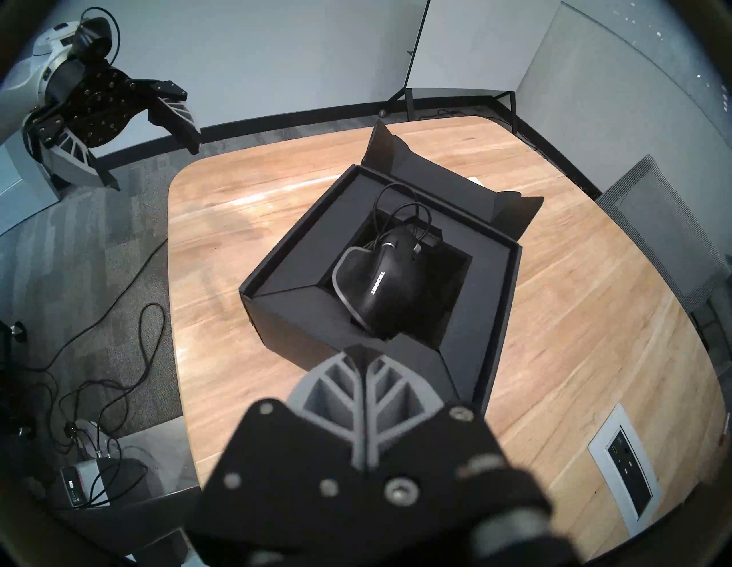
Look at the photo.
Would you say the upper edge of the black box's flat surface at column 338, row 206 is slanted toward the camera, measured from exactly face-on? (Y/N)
N

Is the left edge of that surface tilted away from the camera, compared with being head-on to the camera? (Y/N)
N

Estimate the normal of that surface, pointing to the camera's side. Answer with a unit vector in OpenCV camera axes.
[0.18, -0.49, -0.85]

